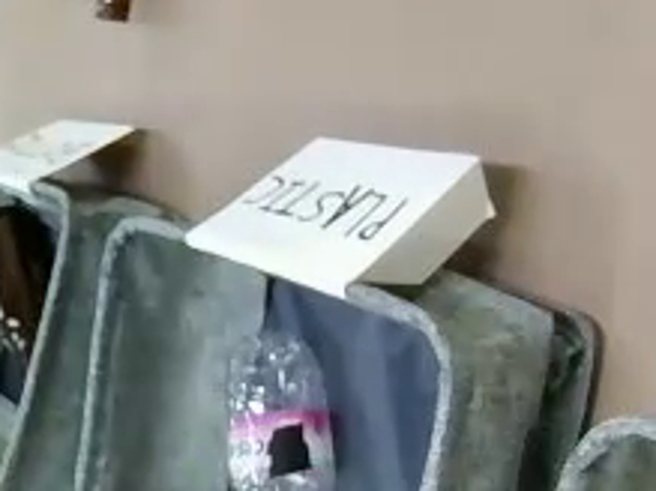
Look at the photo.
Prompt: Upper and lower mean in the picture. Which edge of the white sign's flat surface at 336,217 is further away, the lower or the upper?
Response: Upper

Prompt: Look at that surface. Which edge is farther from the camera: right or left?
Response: Left

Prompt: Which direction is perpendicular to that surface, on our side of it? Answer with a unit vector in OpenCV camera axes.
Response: [-0.35, -0.81, -0.47]

